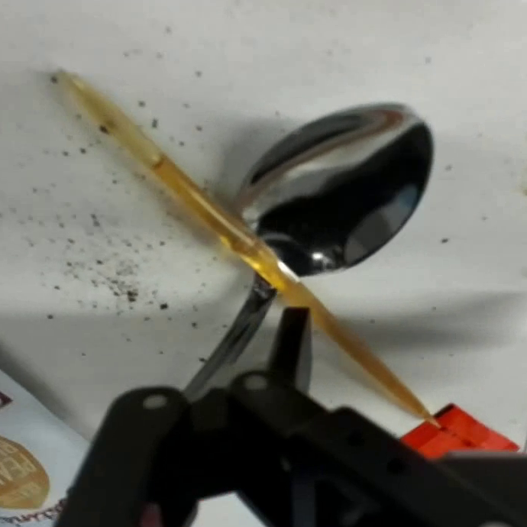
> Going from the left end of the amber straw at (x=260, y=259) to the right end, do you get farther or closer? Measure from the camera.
Farther
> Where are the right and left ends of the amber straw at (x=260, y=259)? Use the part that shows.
(x=436, y=424) and (x=60, y=72)
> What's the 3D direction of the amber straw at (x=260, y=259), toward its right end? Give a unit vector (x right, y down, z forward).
[0.66, 0.62, 0.42]
